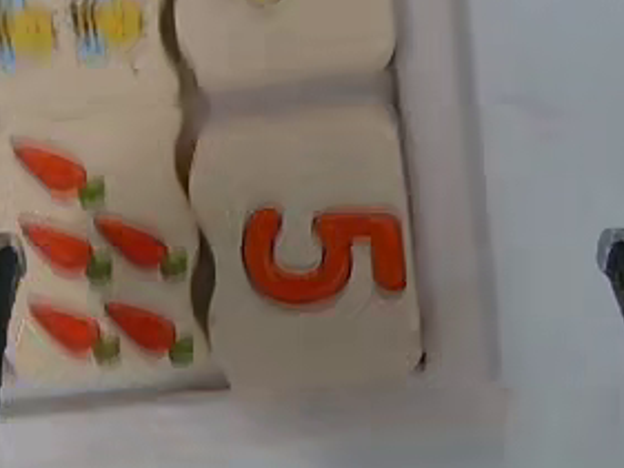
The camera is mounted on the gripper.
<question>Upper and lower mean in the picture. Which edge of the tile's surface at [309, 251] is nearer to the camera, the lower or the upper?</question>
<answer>Upper.</answer>
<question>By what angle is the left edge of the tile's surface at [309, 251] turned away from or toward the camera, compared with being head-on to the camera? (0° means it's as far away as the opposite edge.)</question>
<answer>6° toward.</answer>
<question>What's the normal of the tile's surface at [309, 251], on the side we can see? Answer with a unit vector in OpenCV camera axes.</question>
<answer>x=0.10, y=0.20, z=-0.98</answer>
